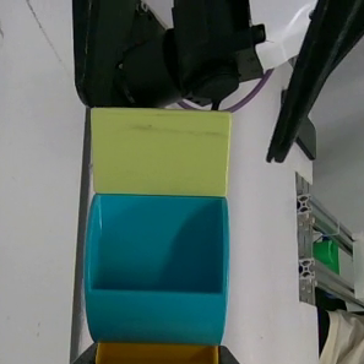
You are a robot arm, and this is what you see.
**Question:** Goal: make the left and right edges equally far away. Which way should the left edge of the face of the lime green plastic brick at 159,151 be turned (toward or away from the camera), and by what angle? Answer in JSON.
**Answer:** {"turn": "toward", "degrees": 3}

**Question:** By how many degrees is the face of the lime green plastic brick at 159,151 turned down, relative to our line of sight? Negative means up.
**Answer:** 7

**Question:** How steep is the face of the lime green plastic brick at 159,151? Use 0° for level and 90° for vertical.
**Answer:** 61 deg

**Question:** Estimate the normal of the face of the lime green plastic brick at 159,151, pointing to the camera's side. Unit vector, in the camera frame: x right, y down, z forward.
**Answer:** (0.00, 0.17, -0.98)

